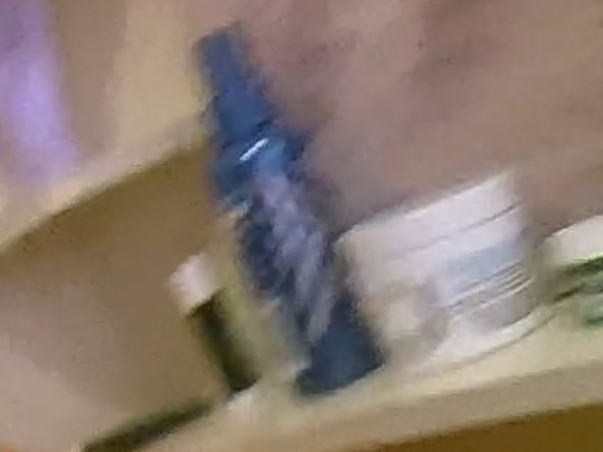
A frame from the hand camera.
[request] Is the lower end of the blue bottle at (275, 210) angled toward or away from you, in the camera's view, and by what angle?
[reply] toward by 6 degrees
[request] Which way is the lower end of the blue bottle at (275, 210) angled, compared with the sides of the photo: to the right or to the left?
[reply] right
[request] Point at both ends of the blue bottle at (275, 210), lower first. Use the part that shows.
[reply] (347, 387) and (210, 33)
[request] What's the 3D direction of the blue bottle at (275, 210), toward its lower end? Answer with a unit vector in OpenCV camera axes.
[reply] [0.39, 0.92, -0.07]
